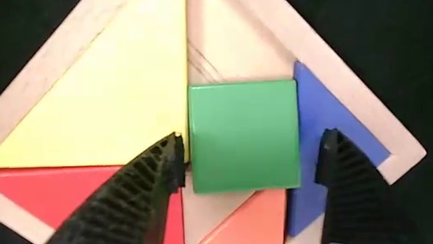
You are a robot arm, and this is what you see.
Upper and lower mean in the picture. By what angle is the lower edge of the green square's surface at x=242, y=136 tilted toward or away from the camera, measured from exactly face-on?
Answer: 15° away
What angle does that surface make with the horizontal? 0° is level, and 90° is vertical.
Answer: 9°
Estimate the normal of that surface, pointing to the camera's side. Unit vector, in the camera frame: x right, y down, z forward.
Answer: [0.03, 0.22, -0.98]
